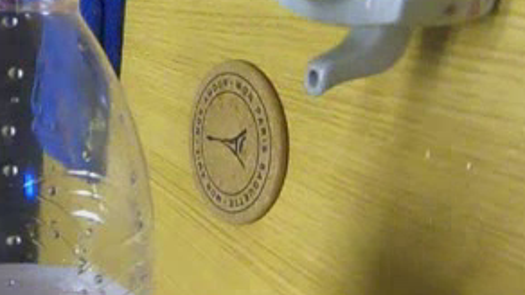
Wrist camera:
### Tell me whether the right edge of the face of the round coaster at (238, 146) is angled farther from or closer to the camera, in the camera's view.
Closer.

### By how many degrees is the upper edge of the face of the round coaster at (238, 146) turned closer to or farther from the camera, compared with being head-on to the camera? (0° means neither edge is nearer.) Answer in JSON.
{"direction": "closer", "degrees": 8}

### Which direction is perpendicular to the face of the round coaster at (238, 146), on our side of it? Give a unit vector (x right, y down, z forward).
[-0.83, 0.08, -0.56]

